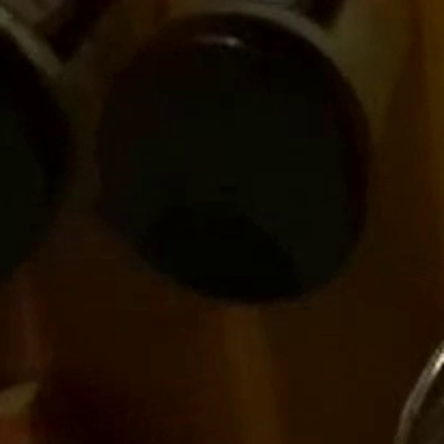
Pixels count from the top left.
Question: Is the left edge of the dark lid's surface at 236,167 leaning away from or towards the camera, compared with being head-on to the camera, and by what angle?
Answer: 13° away

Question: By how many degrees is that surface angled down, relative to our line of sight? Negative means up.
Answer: 26

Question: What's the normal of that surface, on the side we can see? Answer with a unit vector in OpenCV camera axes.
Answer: (-0.21, 0.46, -0.86)

